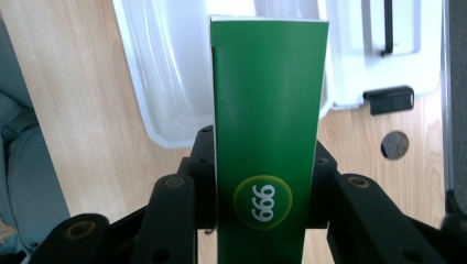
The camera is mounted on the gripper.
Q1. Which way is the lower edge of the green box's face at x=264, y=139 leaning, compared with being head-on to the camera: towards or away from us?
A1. Away

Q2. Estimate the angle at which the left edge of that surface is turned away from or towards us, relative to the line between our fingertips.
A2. Away by 1°

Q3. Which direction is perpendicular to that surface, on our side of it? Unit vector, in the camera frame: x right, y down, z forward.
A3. [-0.01, 0.29, -0.96]

